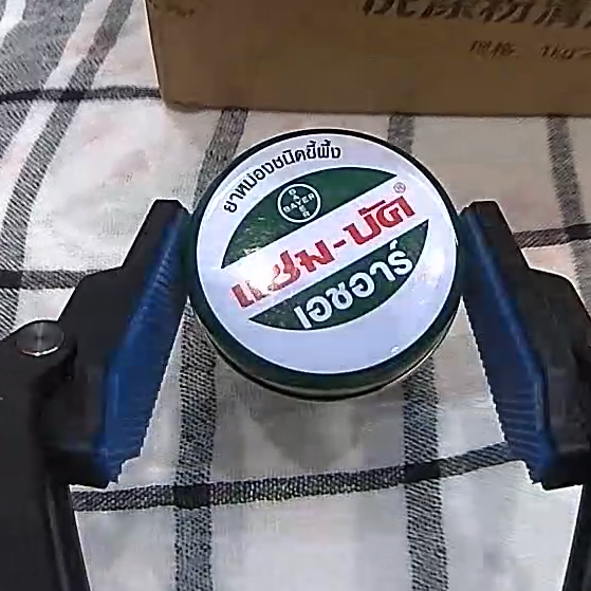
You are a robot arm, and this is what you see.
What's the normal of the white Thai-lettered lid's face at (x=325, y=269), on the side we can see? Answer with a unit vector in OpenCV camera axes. [-0.04, -0.28, -0.96]
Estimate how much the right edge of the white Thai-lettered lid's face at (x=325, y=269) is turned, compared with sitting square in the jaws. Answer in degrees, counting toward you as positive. 1
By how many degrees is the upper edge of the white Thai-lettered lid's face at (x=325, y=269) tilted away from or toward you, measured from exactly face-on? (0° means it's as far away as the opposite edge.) 18° away
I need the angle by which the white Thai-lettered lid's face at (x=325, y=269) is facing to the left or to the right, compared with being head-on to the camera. 0°
